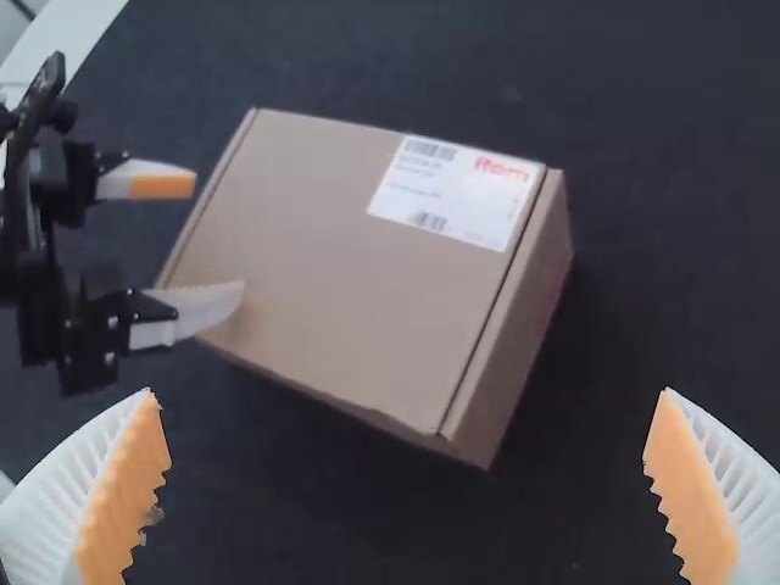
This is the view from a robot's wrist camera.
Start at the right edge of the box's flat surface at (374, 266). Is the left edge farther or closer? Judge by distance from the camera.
Farther
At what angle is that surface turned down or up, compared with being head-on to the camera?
26 deg up
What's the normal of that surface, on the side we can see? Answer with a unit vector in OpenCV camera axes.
[-0.33, -0.38, -0.87]
